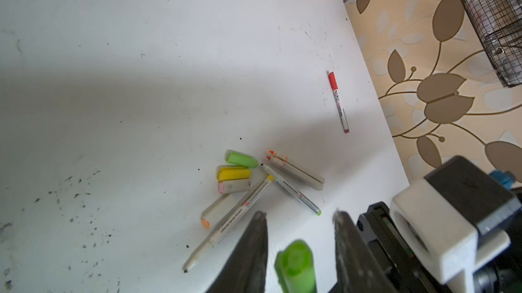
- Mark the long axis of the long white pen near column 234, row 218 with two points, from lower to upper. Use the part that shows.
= column 184, row 272 and column 272, row 176
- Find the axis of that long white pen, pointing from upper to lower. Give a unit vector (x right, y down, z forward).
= x=-0.64, y=0.51, z=-0.57
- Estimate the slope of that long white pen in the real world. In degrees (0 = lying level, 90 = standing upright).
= 2°.
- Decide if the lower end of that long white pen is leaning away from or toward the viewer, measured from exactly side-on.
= Toward the viewer.
